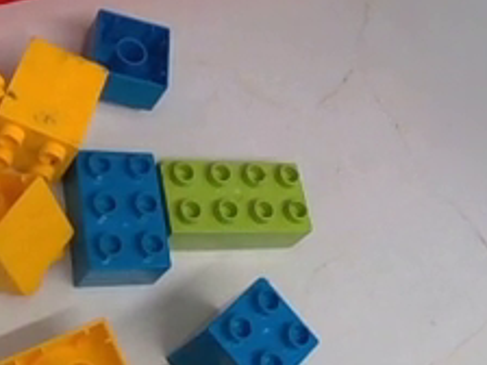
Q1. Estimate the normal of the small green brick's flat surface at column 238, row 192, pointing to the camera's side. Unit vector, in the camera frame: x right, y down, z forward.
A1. x=0.41, y=-0.45, z=-0.79

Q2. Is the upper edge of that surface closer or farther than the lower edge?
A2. Farther

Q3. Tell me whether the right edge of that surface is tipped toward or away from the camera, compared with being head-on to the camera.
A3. Away

